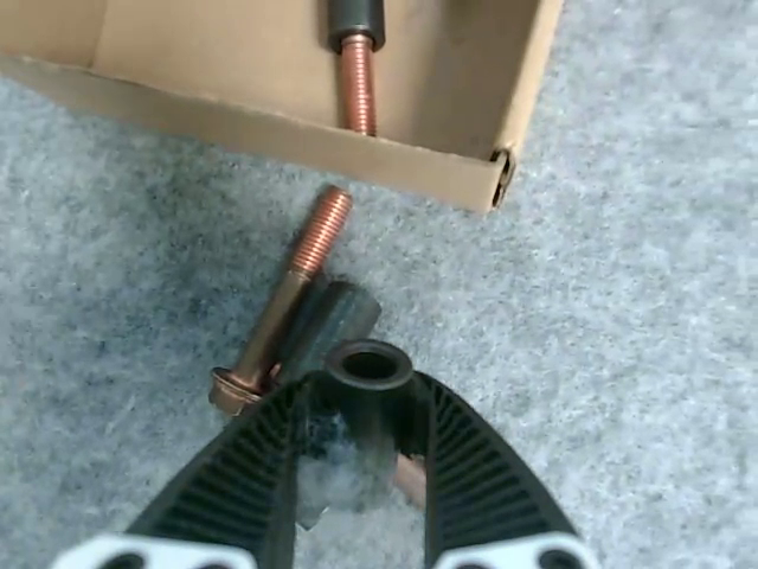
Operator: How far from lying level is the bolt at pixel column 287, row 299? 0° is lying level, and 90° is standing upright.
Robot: 5 deg
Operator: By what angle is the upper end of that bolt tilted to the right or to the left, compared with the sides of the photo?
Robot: 27 deg right
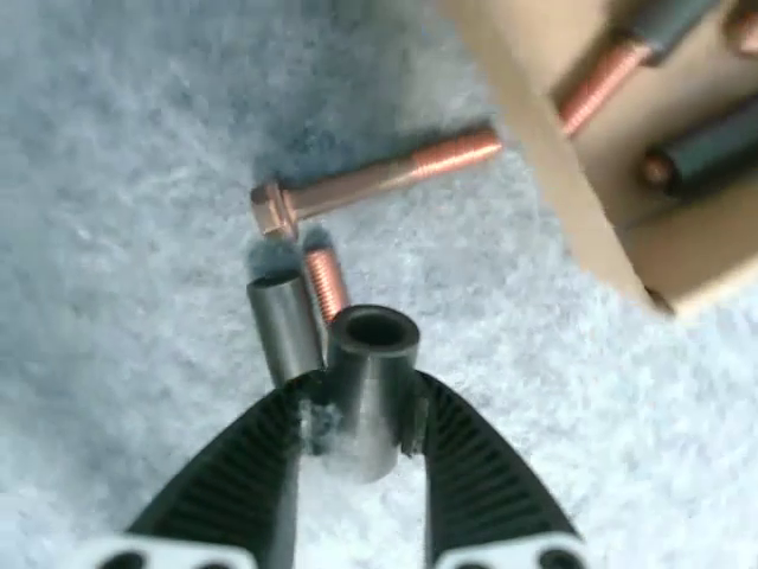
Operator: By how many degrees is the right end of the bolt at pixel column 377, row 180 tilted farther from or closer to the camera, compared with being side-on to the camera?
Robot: 7 deg farther
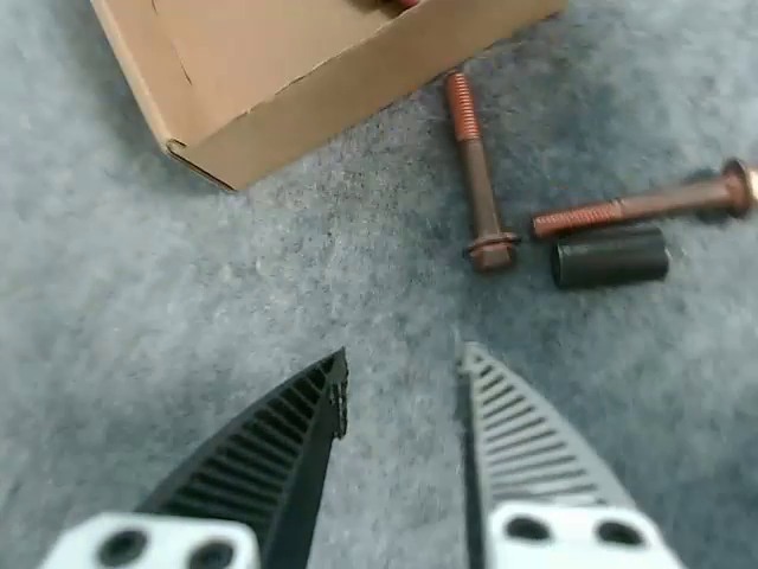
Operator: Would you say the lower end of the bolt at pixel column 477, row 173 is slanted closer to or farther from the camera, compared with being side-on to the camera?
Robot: closer
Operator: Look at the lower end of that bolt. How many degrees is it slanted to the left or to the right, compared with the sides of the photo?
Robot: 13 deg right
